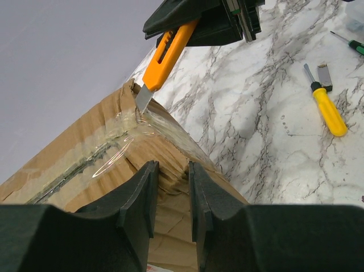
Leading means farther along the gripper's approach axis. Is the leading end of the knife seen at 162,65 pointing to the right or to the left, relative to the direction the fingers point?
Right.
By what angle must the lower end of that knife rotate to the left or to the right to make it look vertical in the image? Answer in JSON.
{"turn": "right", "degrees": 30}
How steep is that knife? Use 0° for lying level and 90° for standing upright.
12°.
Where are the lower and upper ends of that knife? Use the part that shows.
135,110 and 191,15
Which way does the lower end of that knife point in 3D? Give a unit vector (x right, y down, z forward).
(-0.49, 0.87, -0.03)
